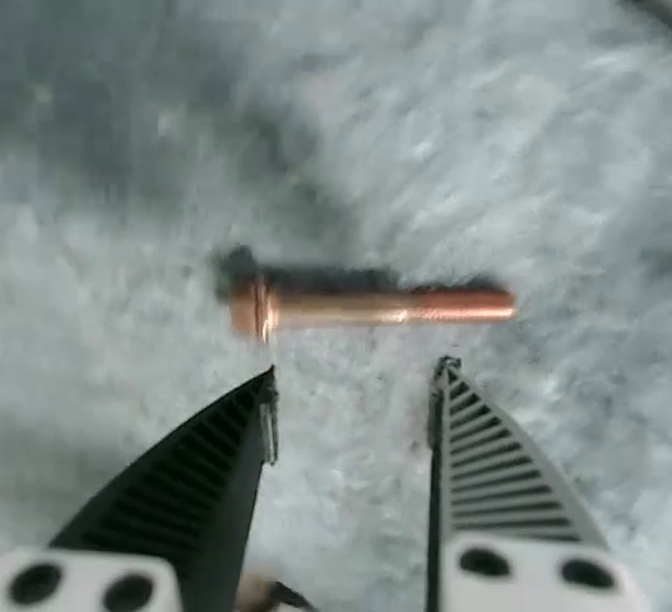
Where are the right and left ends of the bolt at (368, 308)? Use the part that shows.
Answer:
(514, 303) and (231, 313)
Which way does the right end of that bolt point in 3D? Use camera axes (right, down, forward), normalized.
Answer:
x=1.00, y=-0.03, z=-0.03
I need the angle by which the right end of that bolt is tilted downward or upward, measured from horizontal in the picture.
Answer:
2° upward
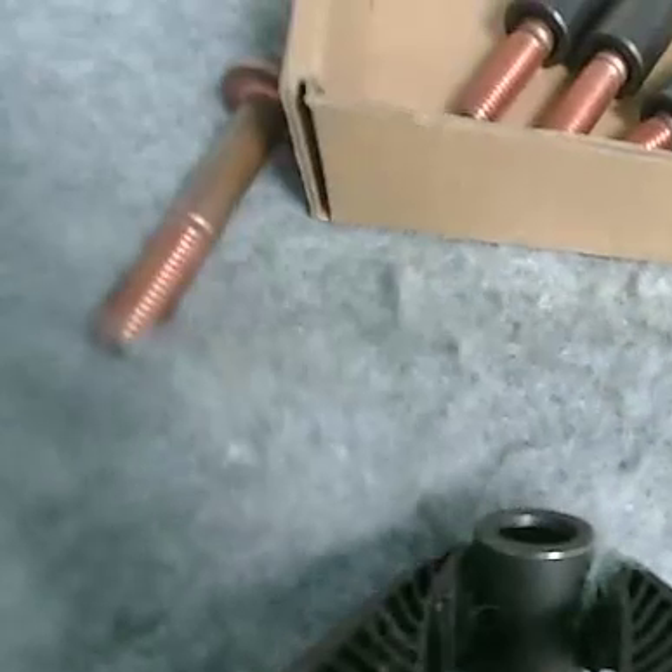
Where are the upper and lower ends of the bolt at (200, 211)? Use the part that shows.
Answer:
(284, 76) and (116, 348)
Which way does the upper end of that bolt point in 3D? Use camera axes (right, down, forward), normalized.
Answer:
x=0.44, y=-0.85, z=0.28
